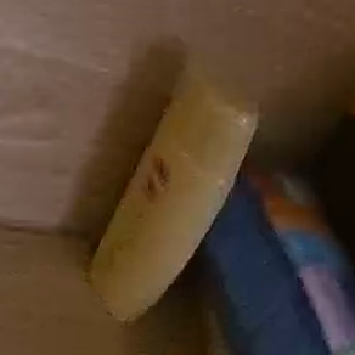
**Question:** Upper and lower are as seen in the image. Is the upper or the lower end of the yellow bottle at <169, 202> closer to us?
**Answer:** Upper

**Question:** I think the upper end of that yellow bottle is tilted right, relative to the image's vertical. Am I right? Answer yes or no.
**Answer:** Yes

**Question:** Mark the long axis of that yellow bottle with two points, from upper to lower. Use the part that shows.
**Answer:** <224, 88> and <105, 312>

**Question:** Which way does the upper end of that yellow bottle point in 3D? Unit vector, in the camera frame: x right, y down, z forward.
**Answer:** [0.44, -0.78, -0.45]

